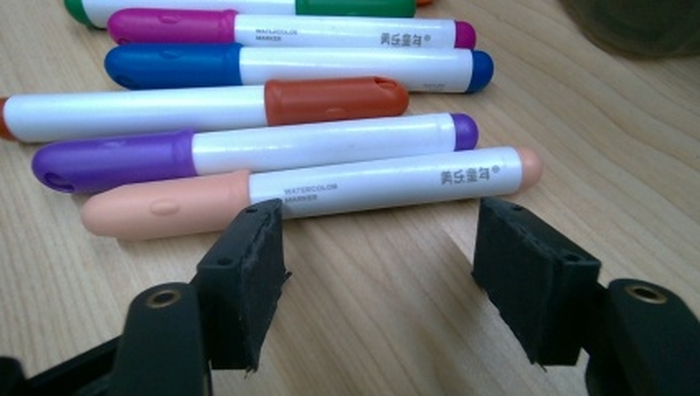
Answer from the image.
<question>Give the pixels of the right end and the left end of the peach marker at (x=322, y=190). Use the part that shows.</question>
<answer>(x=542, y=165) and (x=82, y=217)</answer>
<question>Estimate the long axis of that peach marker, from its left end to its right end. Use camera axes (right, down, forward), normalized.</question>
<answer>(0.99, -0.12, 0.07)</answer>
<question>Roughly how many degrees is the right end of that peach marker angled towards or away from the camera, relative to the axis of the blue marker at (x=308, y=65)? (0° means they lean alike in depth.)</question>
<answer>Away by 1 degree</answer>
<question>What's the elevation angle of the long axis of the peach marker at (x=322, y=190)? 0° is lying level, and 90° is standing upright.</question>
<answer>1 degree</answer>
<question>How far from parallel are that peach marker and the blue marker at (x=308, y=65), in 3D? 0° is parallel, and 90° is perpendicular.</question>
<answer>7 degrees</answer>
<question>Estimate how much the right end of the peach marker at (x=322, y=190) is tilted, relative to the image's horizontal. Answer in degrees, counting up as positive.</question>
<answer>7</answer>
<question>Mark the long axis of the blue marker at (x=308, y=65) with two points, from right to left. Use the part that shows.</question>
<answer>(x=493, y=69) and (x=103, y=63)</answer>
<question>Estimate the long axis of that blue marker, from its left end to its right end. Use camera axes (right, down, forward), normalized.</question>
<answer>(1.00, 0.00, 0.06)</answer>
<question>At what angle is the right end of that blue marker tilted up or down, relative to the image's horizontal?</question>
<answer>Down by 1 degree</answer>
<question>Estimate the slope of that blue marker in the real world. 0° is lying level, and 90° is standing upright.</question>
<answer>1 degree</answer>
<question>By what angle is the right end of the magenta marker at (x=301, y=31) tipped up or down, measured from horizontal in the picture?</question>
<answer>Down by 1 degree</answer>
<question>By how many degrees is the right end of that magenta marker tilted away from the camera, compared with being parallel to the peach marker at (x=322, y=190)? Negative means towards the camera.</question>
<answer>-3</answer>
